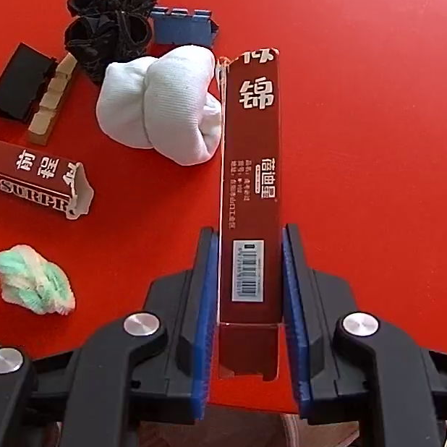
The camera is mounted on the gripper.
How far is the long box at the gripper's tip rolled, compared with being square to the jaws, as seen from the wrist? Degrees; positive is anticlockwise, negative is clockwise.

-1

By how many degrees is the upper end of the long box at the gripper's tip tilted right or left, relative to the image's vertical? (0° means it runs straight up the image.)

Right by 1°.

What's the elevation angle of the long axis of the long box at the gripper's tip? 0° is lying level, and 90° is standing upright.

6°.

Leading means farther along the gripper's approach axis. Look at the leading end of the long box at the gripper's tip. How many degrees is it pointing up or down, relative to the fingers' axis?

Up by 53°.

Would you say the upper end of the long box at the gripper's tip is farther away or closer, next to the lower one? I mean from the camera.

Farther away.

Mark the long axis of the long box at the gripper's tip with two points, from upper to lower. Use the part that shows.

(x=252, y=47) and (x=249, y=380)

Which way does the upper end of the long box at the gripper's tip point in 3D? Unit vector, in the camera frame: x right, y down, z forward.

[0.03, -0.98, 0.18]

